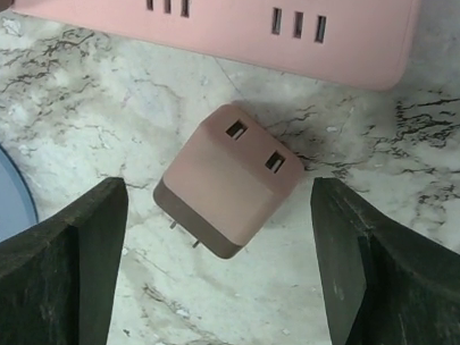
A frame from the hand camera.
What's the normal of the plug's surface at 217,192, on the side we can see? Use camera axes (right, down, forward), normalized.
[-0.36, 0.32, -0.88]
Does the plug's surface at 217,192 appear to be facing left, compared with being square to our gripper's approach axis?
Yes
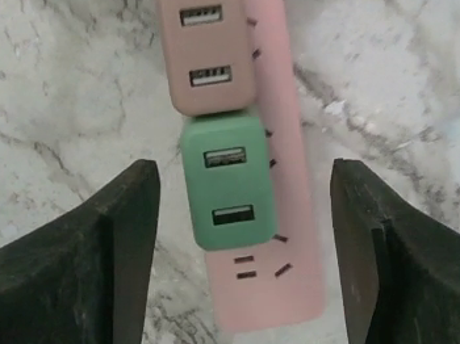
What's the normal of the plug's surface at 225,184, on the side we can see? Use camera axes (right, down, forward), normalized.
[0.02, 0.23, -0.97]
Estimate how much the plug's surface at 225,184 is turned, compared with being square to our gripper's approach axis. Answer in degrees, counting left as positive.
-6
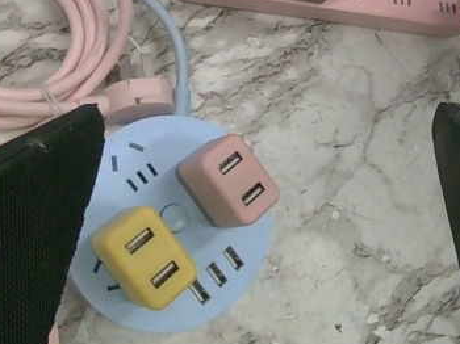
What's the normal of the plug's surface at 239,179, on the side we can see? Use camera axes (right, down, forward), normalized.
[0.36, -0.09, -0.93]
